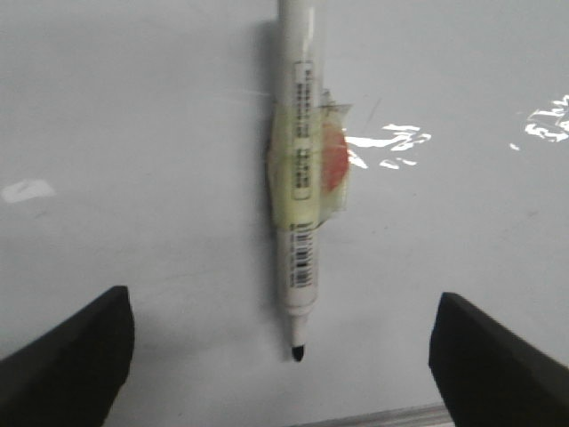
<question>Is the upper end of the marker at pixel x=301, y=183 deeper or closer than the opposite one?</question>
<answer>closer</answer>
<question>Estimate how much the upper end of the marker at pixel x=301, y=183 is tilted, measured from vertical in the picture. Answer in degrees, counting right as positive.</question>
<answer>1</answer>
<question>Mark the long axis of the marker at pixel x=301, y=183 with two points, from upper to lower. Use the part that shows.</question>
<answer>x=306, y=0 and x=297, y=360</answer>
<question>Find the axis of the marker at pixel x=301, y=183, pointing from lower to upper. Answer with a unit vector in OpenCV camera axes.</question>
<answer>x=0.02, y=-0.97, z=-0.24</answer>
